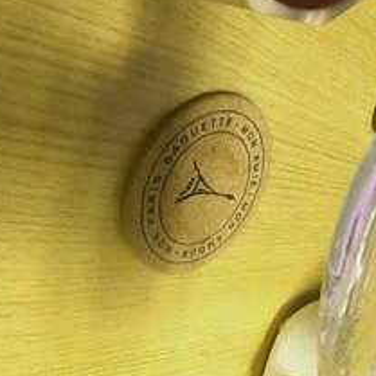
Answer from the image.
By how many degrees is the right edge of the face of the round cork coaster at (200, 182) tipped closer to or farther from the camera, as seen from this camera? farther by 48°
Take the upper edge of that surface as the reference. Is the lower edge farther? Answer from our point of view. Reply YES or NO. YES
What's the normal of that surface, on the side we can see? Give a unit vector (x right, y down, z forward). (0.70, 0.27, -0.66)
